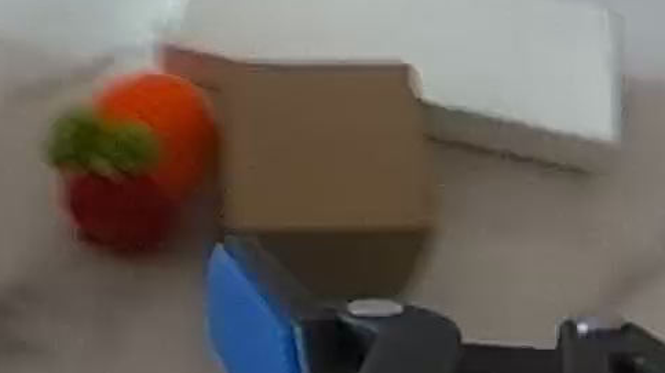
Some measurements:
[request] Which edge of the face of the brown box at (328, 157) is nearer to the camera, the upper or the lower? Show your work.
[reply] Normal (right, down, forward): [0.13, -0.54, -0.83]
Result: Lower.
